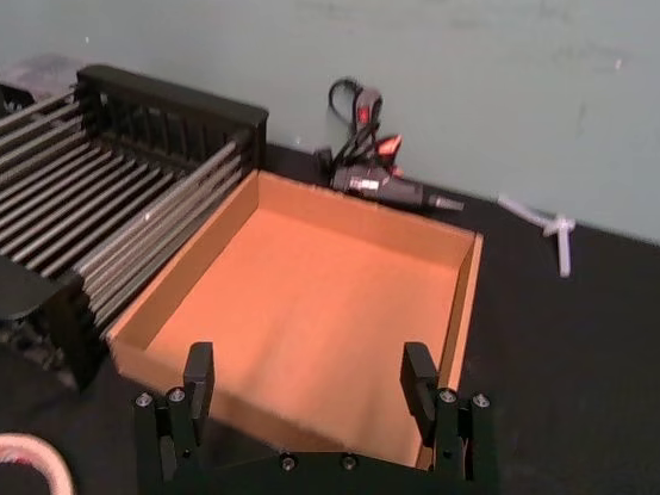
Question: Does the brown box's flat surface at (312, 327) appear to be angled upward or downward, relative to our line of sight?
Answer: Up.

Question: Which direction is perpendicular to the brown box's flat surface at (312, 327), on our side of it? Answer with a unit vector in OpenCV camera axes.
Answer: [0.09, -0.74, -0.67]

